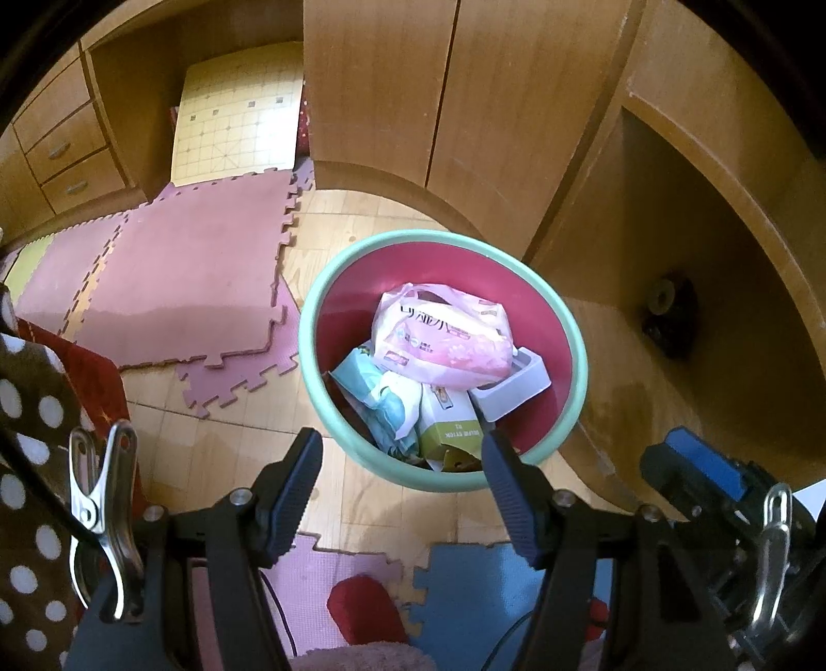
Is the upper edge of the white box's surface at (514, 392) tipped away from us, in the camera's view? no
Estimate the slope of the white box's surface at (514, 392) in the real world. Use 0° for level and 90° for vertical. 36 degrees
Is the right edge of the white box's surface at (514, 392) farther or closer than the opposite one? farther
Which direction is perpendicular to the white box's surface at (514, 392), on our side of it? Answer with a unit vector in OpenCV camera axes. (0.12, 0.14, -0.98)
